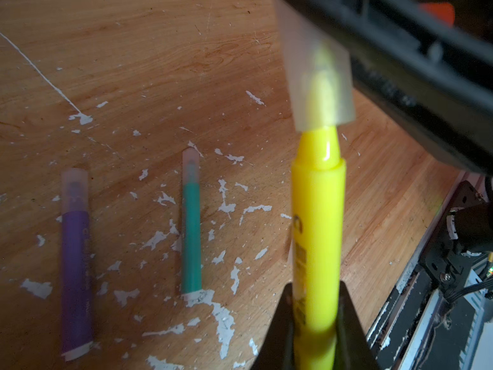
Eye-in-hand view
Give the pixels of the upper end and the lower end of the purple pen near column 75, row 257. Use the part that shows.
column 74, row 168 and column 77, row 357
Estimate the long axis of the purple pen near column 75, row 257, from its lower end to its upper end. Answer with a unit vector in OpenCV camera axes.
[-0.23, -0.93, 0.29]
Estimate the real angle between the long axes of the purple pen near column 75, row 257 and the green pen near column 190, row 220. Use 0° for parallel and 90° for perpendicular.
8°.
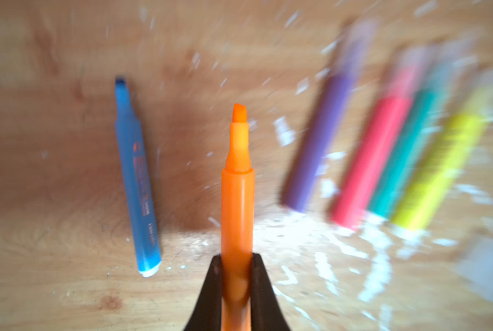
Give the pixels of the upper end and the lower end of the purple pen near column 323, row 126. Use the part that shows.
column 366, row 19 and column 290, row 208
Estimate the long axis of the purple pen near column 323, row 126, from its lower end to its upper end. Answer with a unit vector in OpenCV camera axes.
[0.38, -0.92, -0.06]
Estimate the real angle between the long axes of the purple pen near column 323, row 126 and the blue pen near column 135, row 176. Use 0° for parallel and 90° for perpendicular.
30°.
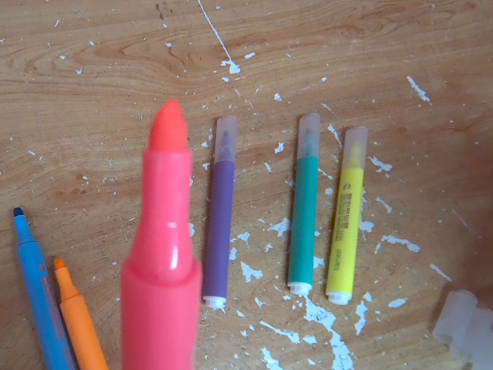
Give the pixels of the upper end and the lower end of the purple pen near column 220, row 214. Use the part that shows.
column 226, row 116 and column 214, row 308
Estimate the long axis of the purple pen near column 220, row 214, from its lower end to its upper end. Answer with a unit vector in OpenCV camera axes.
[0.02, -0.91, 0.41]
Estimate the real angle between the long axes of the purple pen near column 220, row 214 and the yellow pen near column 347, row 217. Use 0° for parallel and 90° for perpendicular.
11°.
